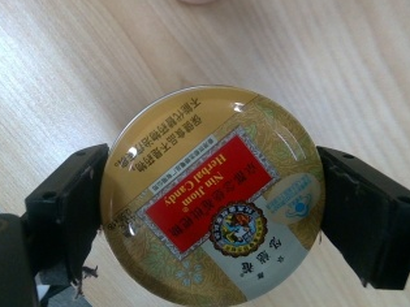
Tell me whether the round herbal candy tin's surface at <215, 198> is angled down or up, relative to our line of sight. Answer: Down
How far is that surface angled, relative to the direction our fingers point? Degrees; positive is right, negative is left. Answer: 2
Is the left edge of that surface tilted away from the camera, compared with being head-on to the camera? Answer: No
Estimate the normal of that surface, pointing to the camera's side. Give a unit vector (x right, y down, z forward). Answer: x=0.12, y=0.11, z=-0.99
